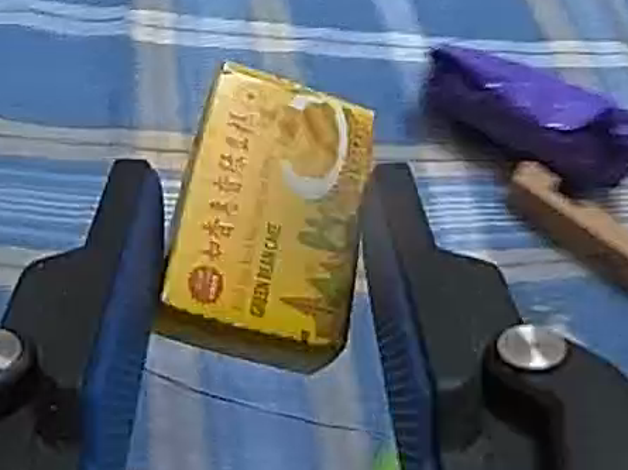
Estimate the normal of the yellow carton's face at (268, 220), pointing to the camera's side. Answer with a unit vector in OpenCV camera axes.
x=0.30, y=-0.34, z=-0.89
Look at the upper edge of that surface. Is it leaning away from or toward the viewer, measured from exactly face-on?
Away from the viewer
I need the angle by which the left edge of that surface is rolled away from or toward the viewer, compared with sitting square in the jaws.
14° toward the viewer
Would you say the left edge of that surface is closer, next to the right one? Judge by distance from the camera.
Yep
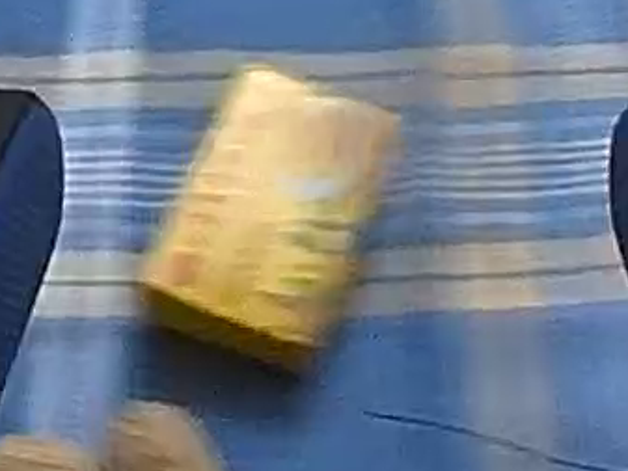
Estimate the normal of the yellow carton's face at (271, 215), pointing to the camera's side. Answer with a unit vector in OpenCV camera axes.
x=0.12, y=-0.37, z=-0.92
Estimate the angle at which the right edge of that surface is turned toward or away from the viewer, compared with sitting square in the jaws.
8° away from the viewer
